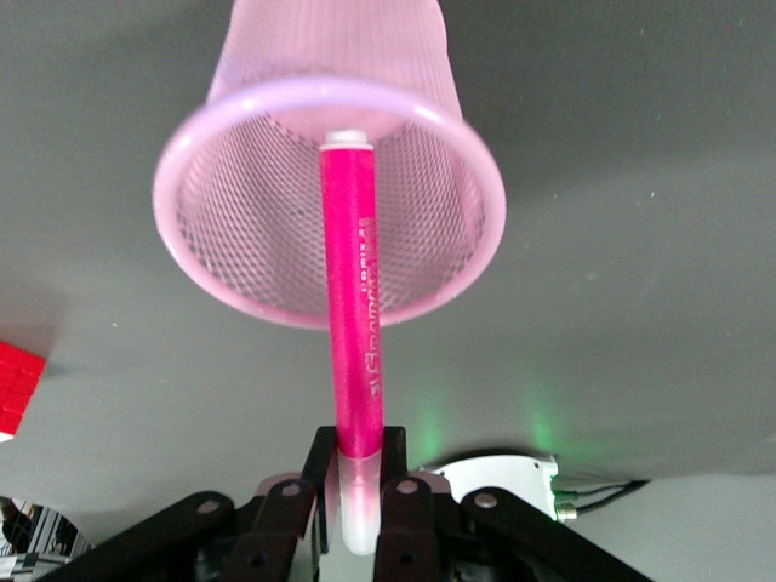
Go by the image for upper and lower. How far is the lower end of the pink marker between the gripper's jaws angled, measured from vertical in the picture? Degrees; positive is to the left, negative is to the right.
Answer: -2
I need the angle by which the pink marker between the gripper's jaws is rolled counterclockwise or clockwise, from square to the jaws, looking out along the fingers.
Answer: 0°
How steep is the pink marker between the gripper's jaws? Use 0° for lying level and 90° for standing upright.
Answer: 39°
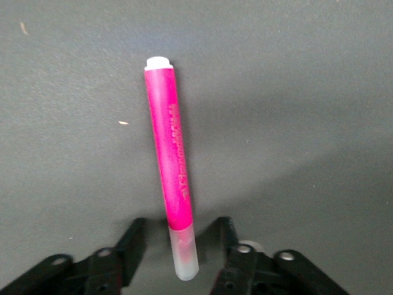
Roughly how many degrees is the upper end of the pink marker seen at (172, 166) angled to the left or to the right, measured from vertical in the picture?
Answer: To the left by 9°
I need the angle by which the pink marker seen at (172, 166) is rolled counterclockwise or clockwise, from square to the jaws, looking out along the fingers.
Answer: Counterclockwise by 6°
